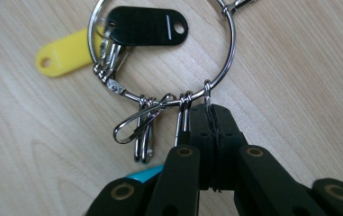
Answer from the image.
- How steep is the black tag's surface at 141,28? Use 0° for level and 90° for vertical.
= 11 deg
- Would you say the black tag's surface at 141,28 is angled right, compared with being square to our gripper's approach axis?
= yes
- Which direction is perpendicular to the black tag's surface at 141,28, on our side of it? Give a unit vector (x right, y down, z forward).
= x=0.12, y=0.04, z=-0.99
